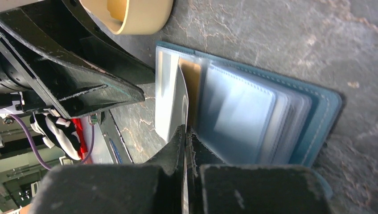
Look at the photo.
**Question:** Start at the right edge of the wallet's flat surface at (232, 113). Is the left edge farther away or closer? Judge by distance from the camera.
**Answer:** farther away

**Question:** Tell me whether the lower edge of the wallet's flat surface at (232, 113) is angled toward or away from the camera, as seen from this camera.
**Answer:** away

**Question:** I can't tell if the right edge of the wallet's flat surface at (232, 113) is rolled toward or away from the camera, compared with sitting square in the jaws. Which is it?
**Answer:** toward

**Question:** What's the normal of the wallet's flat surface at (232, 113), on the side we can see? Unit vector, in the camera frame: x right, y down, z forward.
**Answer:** (-0.84, 0.12, -0.54)

